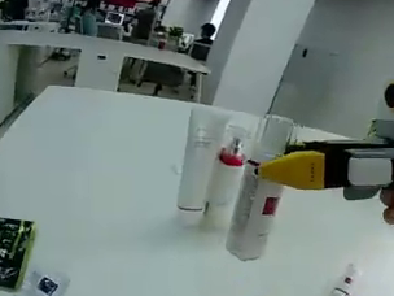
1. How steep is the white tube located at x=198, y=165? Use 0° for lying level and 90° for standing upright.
87 degrees.
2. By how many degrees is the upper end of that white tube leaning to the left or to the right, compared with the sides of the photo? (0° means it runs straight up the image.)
11 degrees to the right.
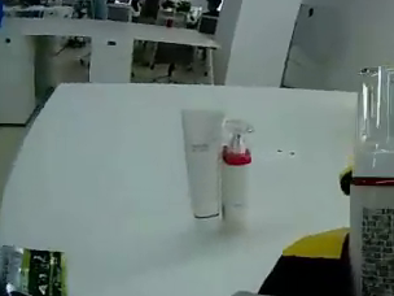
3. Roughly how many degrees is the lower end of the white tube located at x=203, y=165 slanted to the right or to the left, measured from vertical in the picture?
3 degrees to the right.
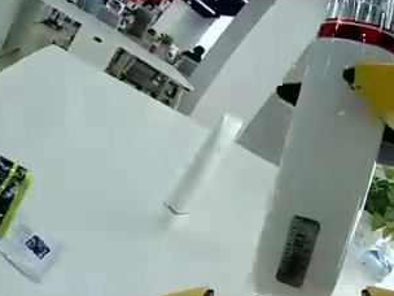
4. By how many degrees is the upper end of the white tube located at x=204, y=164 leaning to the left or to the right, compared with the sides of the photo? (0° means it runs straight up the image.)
31 degrees to the right.
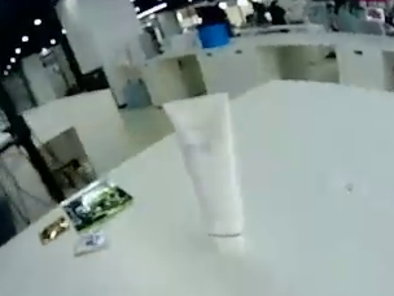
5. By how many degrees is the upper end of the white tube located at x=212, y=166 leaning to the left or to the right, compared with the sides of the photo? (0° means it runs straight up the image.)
12 degrees to the left.
